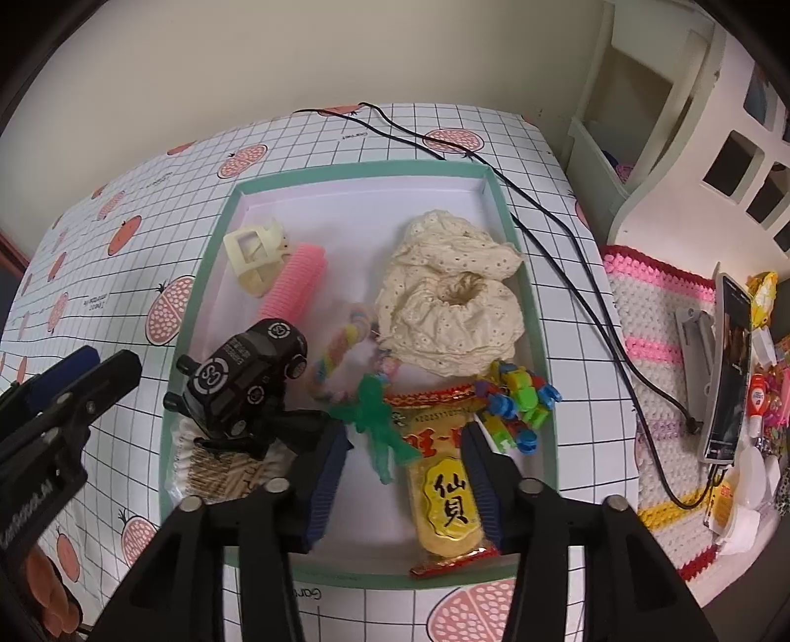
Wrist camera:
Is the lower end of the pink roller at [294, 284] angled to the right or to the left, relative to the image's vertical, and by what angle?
30° to the left
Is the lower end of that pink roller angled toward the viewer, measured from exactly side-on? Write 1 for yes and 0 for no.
1
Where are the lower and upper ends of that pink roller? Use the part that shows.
[272, 324] and [318, 245]
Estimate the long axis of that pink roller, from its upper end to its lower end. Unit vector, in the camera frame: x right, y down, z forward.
[-0.37, 0.85, -0.37]
